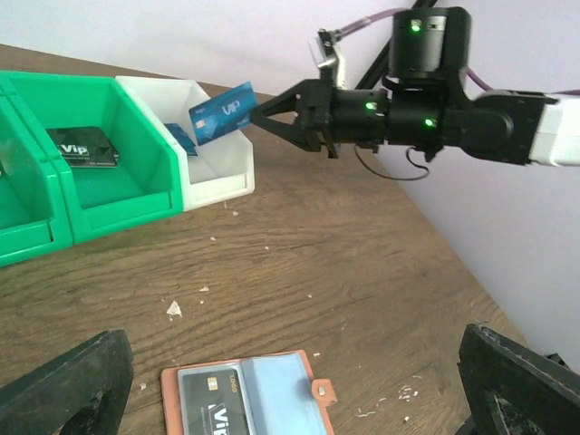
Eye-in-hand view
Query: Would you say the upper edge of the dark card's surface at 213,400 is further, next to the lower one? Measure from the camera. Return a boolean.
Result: true
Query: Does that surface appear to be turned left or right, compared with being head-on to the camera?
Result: right
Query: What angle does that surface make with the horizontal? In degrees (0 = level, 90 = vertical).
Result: 2 deg
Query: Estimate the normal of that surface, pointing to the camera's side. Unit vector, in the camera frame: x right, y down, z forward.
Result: x=0.51, y=-0.63, z=-0.58
